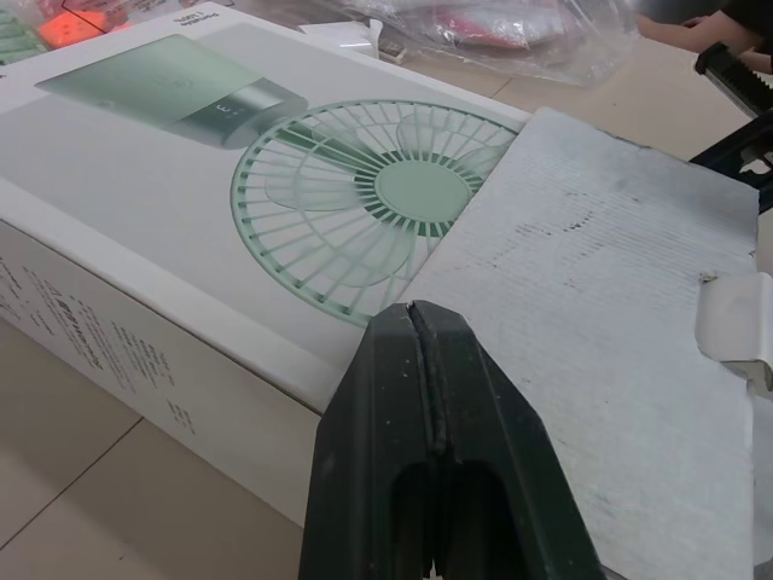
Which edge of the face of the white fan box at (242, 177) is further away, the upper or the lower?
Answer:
Upper.
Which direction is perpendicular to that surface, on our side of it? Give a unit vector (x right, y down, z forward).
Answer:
[0.13, -0.65, -0.75]
